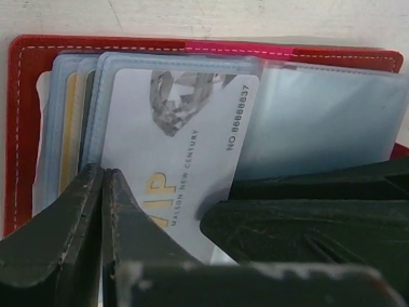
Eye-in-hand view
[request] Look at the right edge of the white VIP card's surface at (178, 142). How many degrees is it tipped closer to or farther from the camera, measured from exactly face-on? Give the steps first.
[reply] Normal (right, down, forward): (0.48, 0.44, -0.76)
Result: farther by 29°
